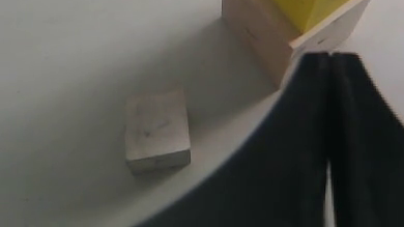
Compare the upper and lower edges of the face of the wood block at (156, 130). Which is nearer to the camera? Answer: Lower
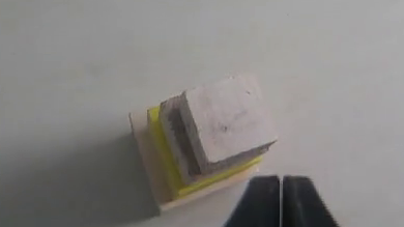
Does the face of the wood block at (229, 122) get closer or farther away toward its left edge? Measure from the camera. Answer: Closer
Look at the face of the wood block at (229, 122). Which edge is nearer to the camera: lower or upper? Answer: Lower
